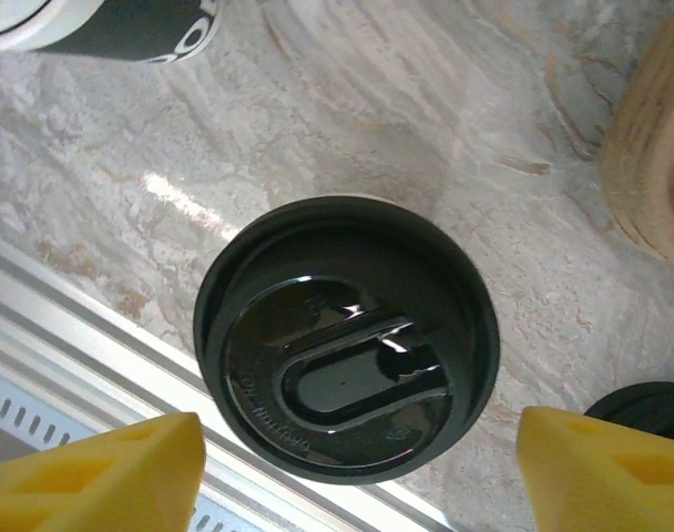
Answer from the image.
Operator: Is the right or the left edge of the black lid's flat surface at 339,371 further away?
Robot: left
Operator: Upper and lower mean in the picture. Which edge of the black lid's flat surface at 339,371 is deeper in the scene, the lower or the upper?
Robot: lower
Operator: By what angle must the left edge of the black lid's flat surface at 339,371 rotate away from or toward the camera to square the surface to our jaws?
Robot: turn it 7° toward the camera
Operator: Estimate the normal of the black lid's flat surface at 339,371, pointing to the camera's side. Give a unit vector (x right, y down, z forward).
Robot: x=-0.17, y=0.31, z=-0.94
